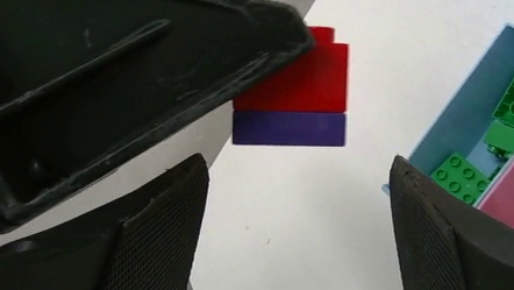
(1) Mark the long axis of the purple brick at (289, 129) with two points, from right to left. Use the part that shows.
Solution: (345, 130) and (233, 127)
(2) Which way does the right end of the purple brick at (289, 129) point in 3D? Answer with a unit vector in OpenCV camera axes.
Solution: x=1.00, y=0.03, z=0.03
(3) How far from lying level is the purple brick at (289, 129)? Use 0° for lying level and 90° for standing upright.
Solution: 53 degrees
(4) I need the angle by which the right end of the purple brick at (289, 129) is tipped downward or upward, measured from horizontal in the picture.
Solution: down by 2 degrees
